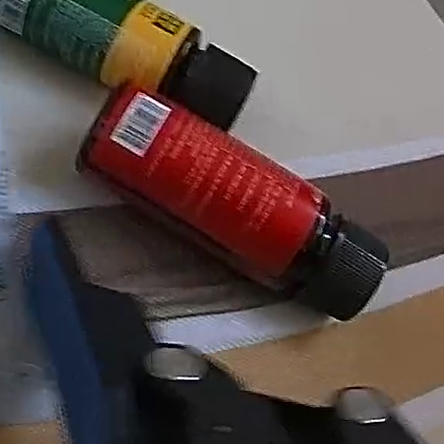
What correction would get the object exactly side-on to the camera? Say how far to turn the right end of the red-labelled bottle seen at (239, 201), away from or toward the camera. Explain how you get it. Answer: Ends: right (373, 293); left (101, 110)
Axis, left to right (right, down, forward): (0.83, 0.55, 0.12)
Result: Turn it 8° toward the camera.
